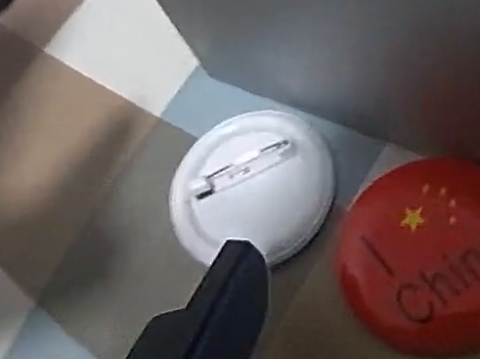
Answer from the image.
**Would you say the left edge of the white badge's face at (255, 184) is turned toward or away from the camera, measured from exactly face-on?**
away

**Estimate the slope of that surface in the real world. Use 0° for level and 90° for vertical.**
1°

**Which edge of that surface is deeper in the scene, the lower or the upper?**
upper

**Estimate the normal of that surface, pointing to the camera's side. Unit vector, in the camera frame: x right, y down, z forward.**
x=-0.38, y=-0.42, z=-0.82

